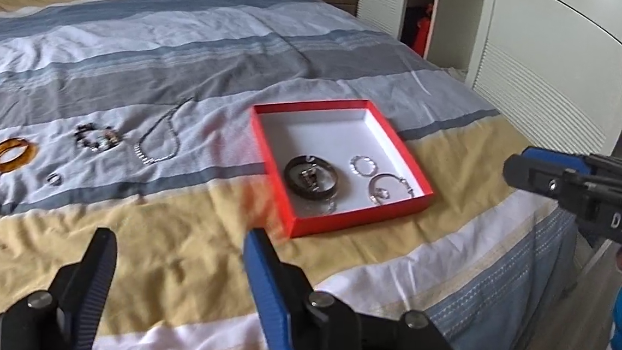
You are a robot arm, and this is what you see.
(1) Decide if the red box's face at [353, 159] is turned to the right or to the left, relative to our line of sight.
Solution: Right.
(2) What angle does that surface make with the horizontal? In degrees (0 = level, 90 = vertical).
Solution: 3 deg.
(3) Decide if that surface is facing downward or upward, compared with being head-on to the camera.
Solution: Up.
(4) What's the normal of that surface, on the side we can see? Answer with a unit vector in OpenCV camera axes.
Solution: x=0.22, y=-0.69, z=-0.69
